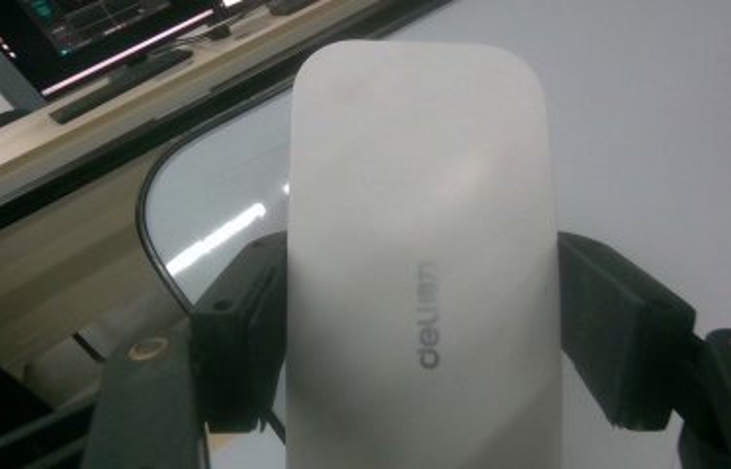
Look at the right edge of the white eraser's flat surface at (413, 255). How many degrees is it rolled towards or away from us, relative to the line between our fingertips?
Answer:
1° away from us.
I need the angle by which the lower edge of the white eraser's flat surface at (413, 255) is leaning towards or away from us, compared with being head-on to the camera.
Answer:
7° towards us.
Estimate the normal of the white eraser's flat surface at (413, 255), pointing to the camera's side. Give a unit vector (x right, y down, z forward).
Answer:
x=-0.01, y=-0.17, z=-0.98
